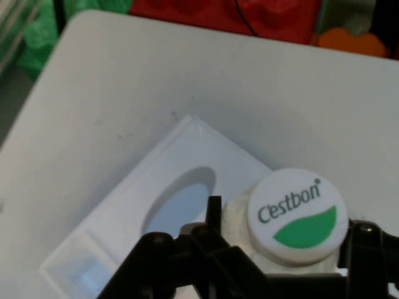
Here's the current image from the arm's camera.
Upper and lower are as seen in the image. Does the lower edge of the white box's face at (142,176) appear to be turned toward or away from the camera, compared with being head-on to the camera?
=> toward
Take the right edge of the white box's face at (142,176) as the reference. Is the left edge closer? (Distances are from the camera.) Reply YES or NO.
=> NO
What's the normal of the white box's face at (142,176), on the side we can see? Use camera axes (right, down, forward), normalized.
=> (-0.14, -0.43, -0.89)
